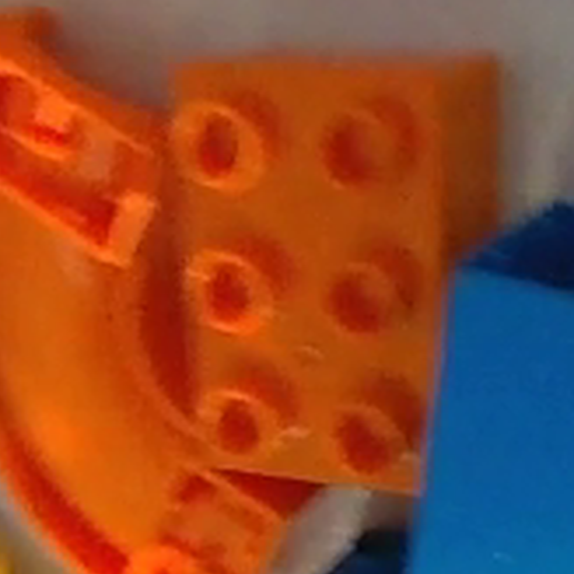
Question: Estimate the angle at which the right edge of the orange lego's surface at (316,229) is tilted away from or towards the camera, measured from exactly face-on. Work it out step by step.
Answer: Normal (right, down, forward): (-0.41, 0.23, -0.88)
Result: 23° towards the camera

